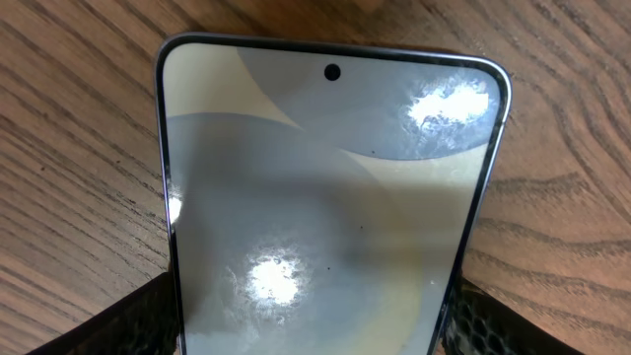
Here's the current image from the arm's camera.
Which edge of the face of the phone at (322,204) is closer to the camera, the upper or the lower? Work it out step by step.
Normal (right, down, forward): (-0.03, 0.33, -0.94)
Result: upper
